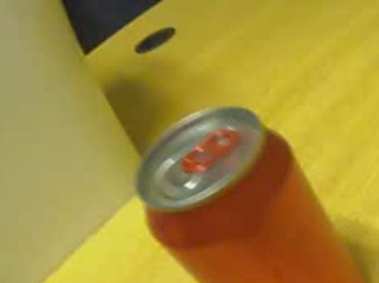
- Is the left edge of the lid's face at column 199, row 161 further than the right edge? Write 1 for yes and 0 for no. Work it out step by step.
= Normal (right, down, forward): (-0.44, -0.68, -0.58)
Result: 1
